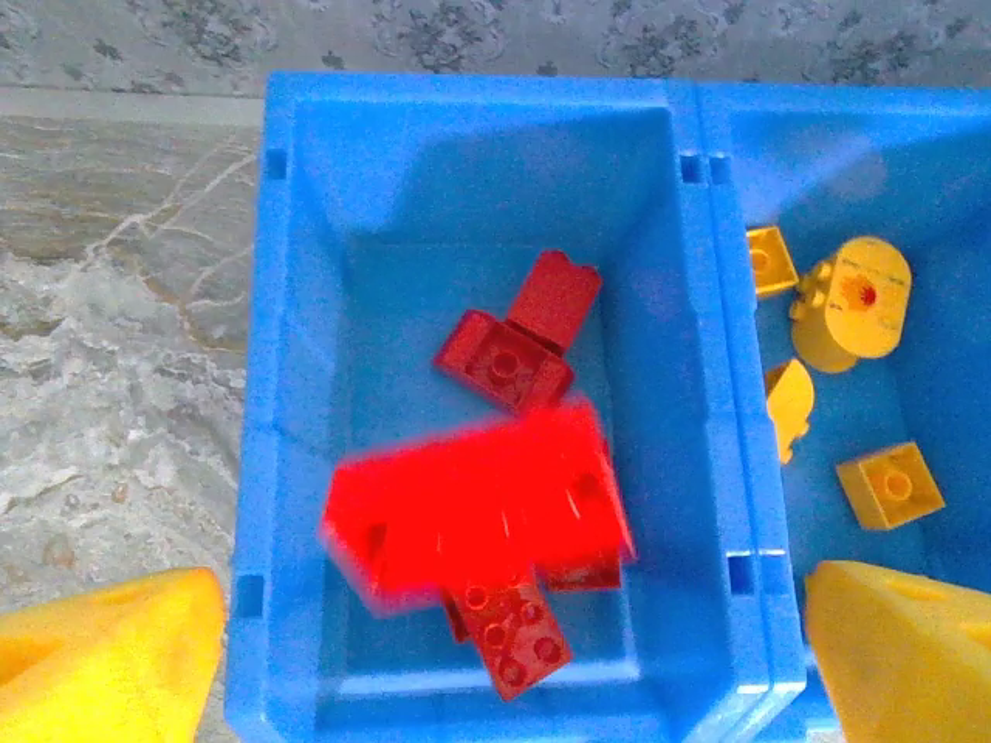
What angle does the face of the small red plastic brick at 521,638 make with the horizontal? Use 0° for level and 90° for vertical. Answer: 4 degrees
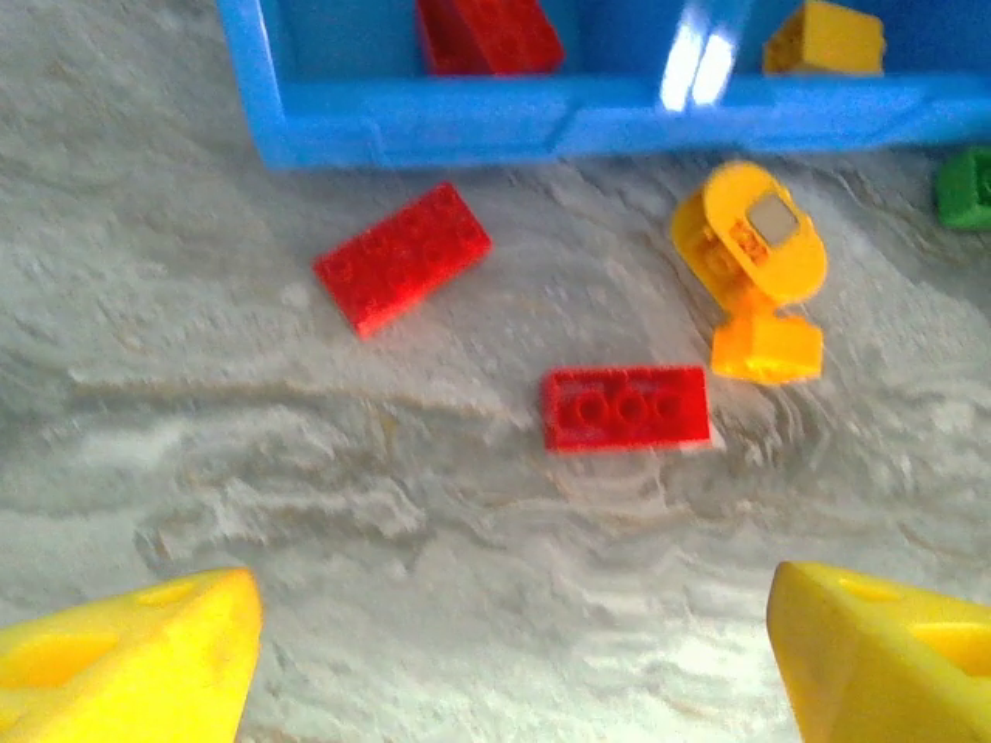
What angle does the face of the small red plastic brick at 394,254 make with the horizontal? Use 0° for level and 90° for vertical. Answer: 1 degree
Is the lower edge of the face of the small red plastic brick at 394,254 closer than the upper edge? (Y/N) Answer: Y
